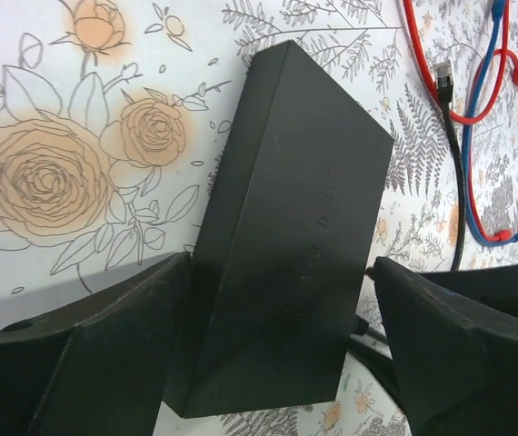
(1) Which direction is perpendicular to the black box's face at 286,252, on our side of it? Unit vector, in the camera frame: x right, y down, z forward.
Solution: x=0.65, y=0.08, z=-0.75
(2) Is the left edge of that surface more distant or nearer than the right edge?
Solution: Nearer.
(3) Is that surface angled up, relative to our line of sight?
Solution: No.
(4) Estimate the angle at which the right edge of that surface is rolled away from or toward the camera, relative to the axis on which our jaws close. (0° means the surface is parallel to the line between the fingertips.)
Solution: 45 degrees away.
